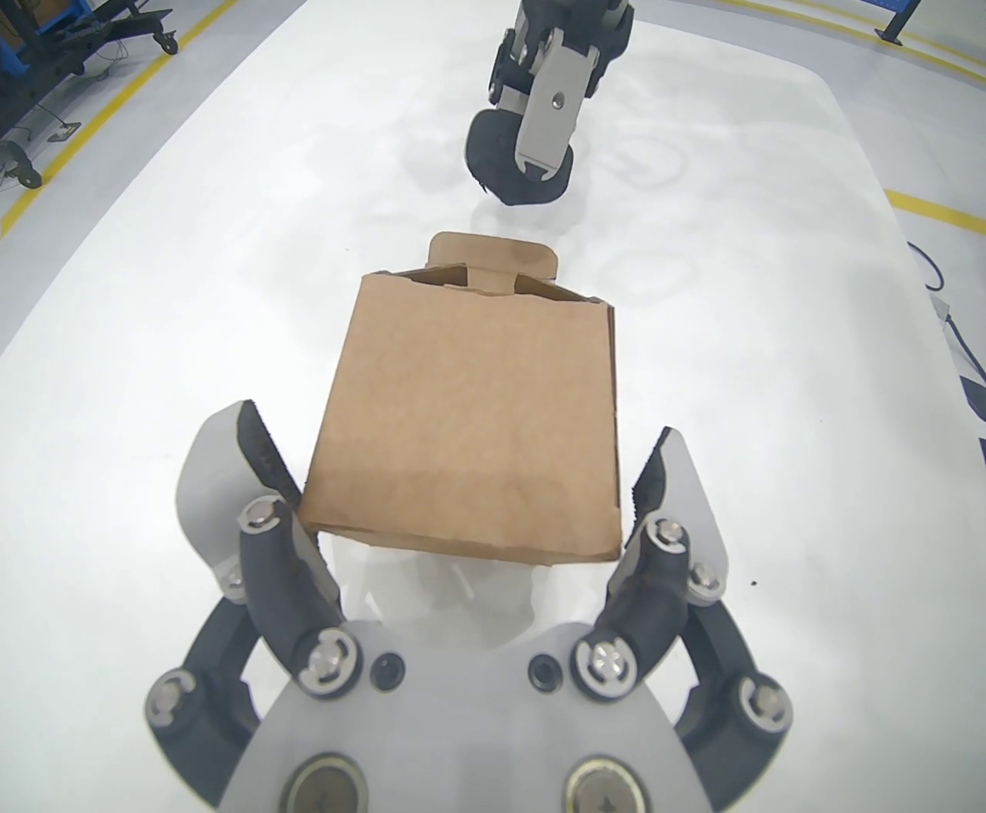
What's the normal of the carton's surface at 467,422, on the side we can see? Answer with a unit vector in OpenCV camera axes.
(0.09, -0.44, -0.89)
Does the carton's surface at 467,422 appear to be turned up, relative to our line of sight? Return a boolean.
true
